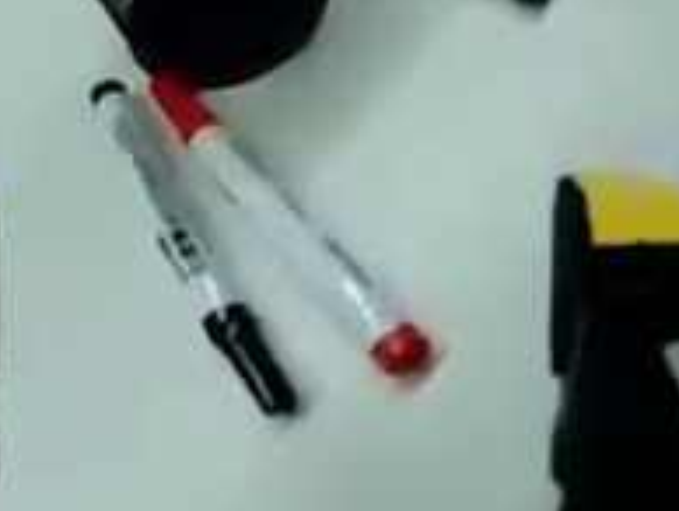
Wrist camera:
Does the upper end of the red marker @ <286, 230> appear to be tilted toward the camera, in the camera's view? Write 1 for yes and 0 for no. 0
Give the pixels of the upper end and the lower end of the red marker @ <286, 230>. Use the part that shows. <154, 80> and <426, 369>
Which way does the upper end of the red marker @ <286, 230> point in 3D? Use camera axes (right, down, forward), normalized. x=-0.62, y=-0.66, z=0.42
